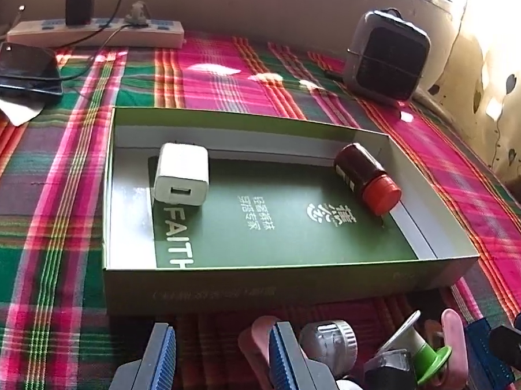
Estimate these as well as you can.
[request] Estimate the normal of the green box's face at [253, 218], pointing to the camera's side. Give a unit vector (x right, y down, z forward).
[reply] (0.27, -0.75, -0.61)
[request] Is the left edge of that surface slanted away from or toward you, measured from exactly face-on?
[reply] toward
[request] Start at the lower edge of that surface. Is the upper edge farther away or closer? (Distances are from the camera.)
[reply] farther away
